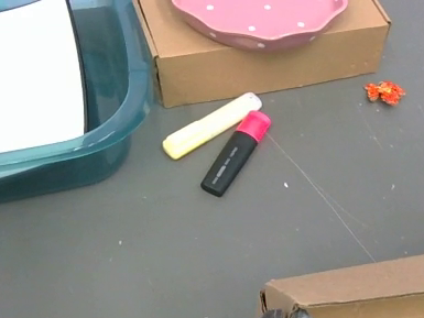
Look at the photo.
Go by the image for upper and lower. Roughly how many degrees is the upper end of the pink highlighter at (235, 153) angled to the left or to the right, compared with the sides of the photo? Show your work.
Ends: upper (263, 113); lower (208, 193)
Result: 35° right
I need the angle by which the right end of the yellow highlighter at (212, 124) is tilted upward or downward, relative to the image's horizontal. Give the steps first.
Ends: right (259, 97); left (165, 151)
Result: 30° up
